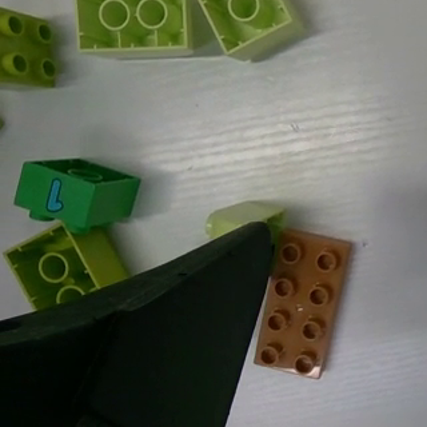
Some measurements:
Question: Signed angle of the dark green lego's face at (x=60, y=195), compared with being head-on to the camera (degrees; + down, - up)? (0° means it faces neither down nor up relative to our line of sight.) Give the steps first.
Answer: Normal (right, down, forward): [-0.42, 0.15, -0.90]
Result: 8

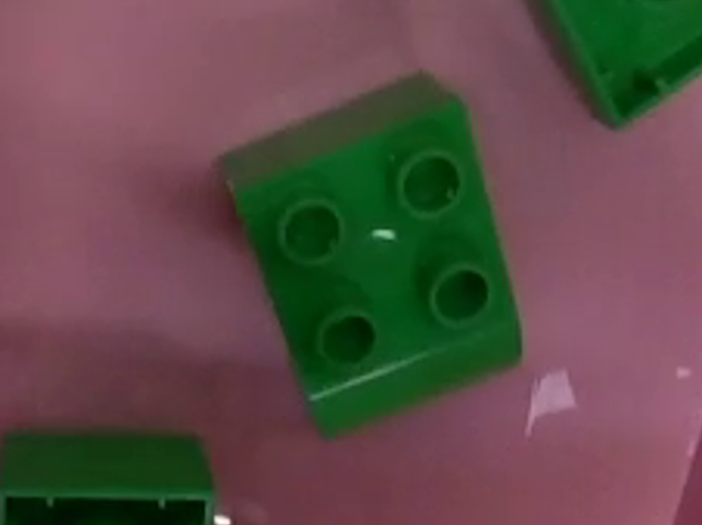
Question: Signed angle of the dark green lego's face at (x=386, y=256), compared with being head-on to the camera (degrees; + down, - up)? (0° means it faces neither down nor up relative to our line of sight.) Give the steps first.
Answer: Normal (right, down, forward): [0.18, 0.25, -0.95]
Result: 14

